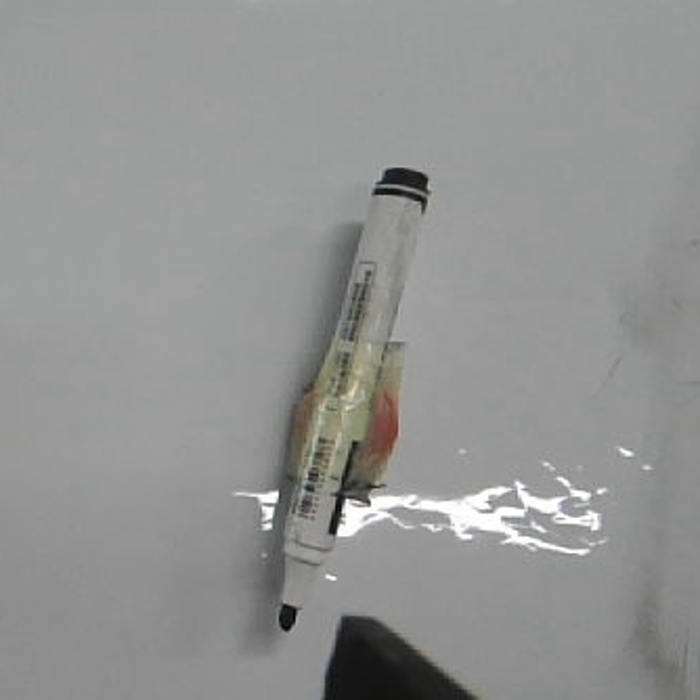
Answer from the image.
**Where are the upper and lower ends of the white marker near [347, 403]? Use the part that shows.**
[409, 169] and [288, 631]

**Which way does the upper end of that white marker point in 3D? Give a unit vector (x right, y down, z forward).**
x=0.24, y=-0.96, z=0.12

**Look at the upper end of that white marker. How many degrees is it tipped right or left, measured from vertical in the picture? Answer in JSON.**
{"direction": "right", "degrees": 15}

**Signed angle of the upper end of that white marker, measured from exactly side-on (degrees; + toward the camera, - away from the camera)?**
-4

